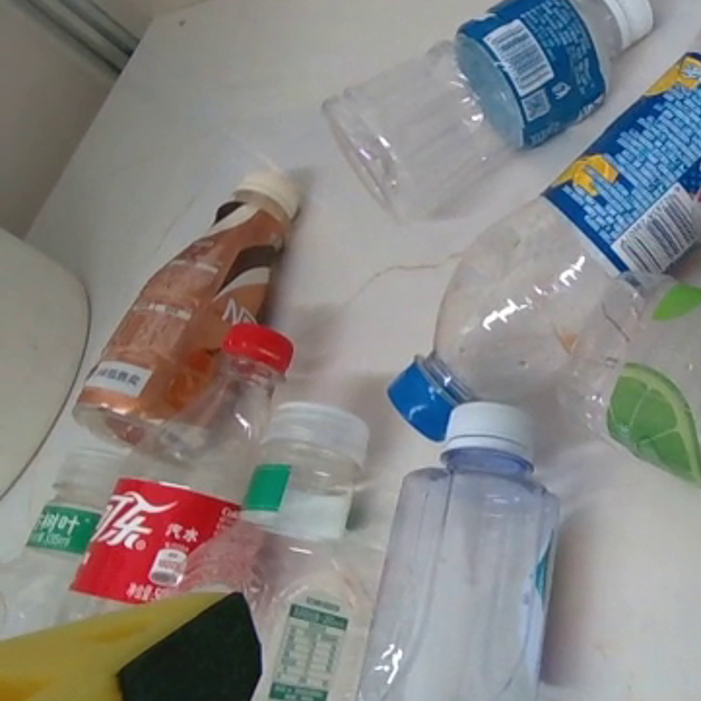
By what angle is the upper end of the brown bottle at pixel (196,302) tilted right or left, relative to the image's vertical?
Right by 36 degrees
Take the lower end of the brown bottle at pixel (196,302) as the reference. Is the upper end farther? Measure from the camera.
Yep
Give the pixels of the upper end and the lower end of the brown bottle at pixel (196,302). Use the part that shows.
(286,178) and (99,436)
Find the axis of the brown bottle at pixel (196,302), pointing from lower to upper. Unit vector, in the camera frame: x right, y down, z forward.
[0.38, -0.76, 0.53]
